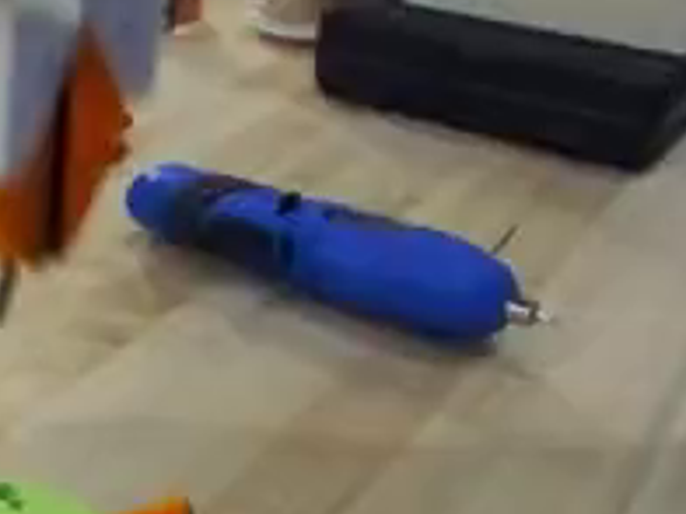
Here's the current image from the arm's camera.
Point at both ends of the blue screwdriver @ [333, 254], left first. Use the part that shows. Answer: [128, 187] and [543, 322]
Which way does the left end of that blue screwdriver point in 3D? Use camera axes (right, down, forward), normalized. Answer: x=-0.84, y=-0.28, z=0.46
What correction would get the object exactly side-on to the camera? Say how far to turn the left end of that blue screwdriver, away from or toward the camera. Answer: turn it 28 degrees toward the camera
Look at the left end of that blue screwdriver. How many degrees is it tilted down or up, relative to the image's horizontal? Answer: 18 degrees up
